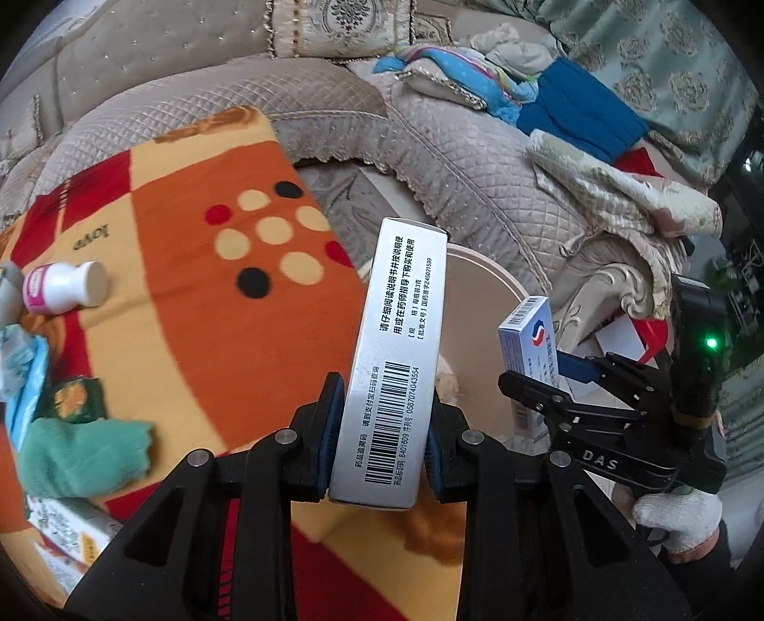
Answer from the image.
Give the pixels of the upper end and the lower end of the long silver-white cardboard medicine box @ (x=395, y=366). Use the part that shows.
(x=417, y=221) and (x=368, y=509)
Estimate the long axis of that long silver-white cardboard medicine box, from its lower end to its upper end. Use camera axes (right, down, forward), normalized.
(0.17, -0.92, 0.36)
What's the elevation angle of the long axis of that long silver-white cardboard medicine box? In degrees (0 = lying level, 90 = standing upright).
10°
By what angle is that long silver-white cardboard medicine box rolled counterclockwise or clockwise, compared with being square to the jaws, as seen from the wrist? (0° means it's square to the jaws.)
clockwise by 13°
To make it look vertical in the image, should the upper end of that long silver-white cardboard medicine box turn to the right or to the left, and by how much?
turn it to the left by 10°
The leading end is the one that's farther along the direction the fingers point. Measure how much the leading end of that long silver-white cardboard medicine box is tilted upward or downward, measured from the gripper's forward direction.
upward by 54°
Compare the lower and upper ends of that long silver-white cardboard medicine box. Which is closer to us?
the lower end
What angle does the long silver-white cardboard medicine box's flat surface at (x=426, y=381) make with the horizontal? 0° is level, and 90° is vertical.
10°
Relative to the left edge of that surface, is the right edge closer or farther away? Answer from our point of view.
farther away
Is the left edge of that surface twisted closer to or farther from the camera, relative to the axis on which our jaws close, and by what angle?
closer to the camera by 5°
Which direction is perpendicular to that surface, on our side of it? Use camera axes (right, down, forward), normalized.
(0.12, -0.35, -0.93)
